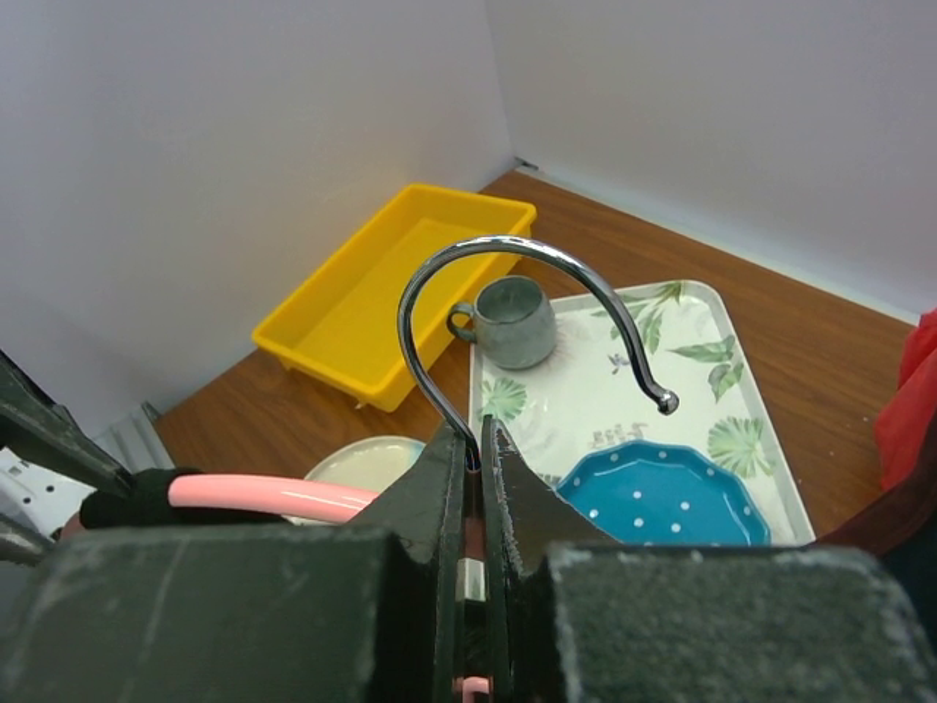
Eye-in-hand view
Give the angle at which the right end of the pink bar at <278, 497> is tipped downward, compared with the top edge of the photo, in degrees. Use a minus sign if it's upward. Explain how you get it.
Ends: right <376, 507>; left <170, 485>
Result: 6

